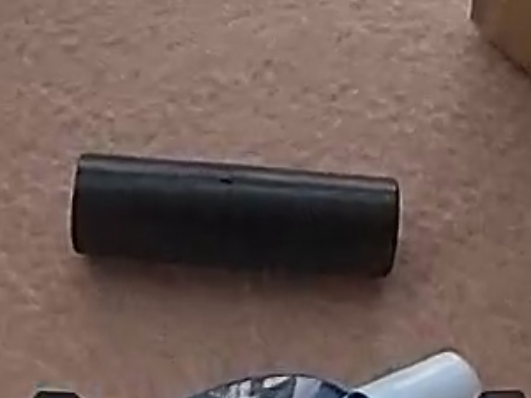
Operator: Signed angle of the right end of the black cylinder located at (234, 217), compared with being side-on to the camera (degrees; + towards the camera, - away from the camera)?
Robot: 0
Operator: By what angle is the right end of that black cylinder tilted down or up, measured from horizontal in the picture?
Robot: 5° down
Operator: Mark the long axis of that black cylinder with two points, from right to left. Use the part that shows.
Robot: (397, 231) and (71, 202)
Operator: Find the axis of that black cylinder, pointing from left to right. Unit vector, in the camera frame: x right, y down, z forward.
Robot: [1.00, 0.09, 0.03]
